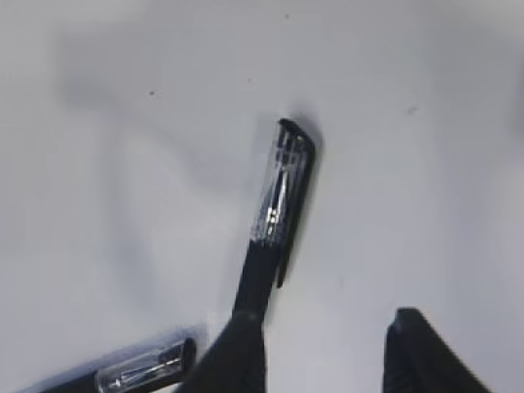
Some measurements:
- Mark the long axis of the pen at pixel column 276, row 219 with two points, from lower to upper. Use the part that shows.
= column 249, row 317 and column 302, row 123
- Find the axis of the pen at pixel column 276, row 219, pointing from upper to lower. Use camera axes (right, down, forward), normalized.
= (-0.25, 0.95, 0.19)
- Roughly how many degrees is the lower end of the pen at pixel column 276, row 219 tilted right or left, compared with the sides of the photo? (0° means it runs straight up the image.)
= 15 deg left.
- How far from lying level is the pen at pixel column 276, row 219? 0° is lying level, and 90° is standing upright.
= 3 deg.
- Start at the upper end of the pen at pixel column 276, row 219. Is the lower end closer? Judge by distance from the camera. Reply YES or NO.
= NO
